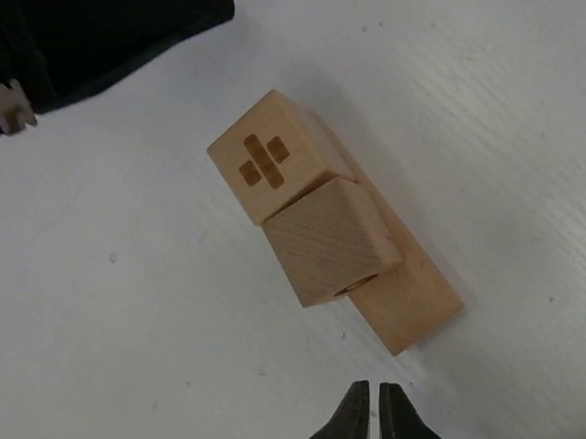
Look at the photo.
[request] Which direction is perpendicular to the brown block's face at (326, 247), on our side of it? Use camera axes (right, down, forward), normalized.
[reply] [-0.42, -0.09, -0.90]
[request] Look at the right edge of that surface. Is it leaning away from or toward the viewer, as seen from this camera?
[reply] toward the viewer
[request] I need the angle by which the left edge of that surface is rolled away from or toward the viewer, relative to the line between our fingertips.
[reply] 15 degrees away from the viewer
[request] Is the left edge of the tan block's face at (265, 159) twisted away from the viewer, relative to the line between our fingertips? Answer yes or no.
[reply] yes
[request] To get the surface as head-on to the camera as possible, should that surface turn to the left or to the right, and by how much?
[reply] turn it 27 degrees to the right
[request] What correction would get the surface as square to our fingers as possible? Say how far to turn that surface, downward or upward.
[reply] turn it 43 degrees downward
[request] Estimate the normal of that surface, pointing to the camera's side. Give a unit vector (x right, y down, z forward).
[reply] [-0.40, -0.07, -0.91]
